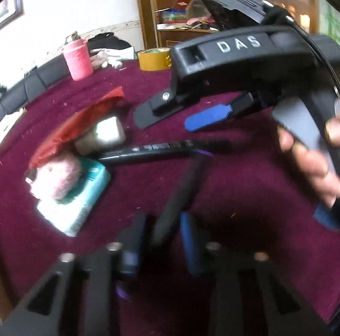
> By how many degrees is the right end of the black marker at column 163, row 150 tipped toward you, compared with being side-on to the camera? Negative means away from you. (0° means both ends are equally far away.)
-6
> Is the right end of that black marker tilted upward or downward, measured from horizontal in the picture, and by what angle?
up by 8°
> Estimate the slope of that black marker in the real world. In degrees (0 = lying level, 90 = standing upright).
3°
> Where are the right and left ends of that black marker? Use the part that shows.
column 230, row 143 and column 96, row 161
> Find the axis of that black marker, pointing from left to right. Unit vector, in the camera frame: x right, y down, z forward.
(0.98, -0.14, 0.11)
